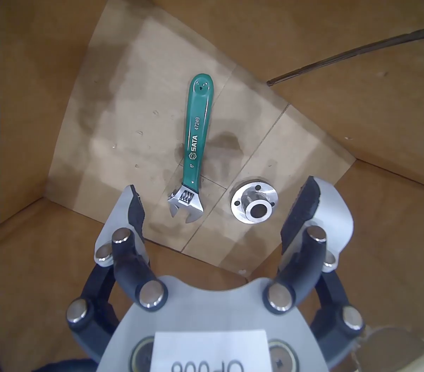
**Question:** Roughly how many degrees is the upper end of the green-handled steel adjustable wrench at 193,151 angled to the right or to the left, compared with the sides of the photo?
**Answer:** 7 degrees right

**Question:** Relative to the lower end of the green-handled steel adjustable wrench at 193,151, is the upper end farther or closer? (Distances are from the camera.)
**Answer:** closer

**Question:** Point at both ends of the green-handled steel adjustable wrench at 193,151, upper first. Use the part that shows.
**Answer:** 203,73 and 184,222

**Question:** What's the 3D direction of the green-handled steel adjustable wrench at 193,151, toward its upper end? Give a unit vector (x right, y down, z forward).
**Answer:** [0.17, -0.89, -0.43]

